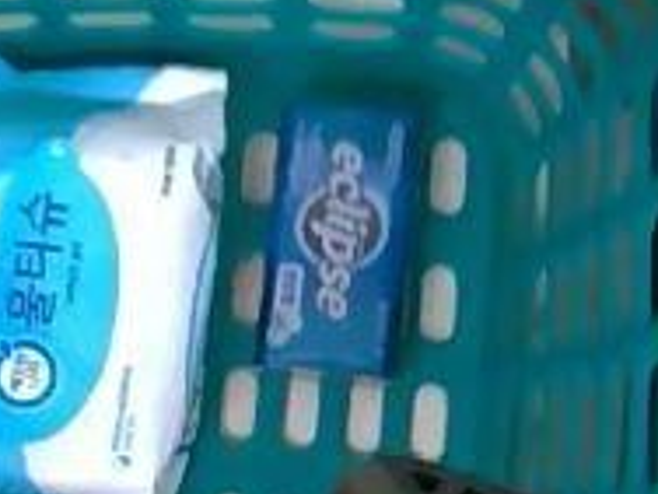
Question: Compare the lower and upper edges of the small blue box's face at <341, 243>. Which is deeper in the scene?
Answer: The upper edge

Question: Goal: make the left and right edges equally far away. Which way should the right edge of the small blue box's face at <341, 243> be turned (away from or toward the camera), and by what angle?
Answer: Turn it toward the camera by 3°

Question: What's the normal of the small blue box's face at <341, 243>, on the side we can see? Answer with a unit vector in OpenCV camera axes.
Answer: x=0.04, y=-0.20, z=-0.98

